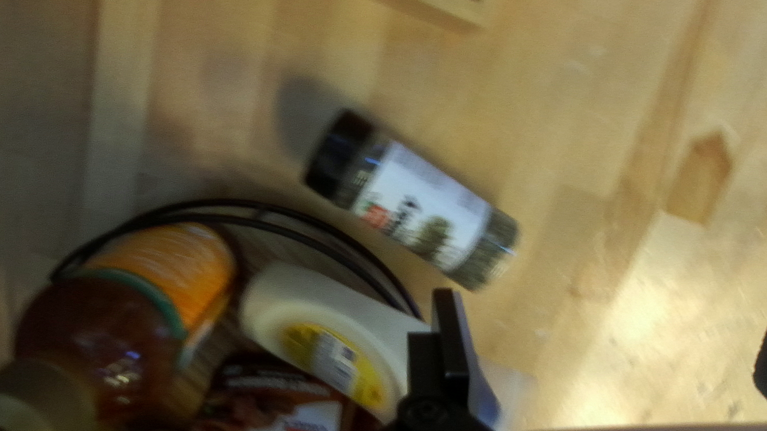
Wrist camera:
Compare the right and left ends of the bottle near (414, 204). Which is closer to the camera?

left

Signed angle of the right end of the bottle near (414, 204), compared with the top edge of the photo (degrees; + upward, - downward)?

-33

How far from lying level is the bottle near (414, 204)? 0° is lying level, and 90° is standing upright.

0 deg

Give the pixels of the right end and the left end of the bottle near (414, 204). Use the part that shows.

(507, 265) and (320, 142)

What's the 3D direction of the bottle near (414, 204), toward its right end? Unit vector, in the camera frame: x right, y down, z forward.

(0.83, 0.54, 0.12)

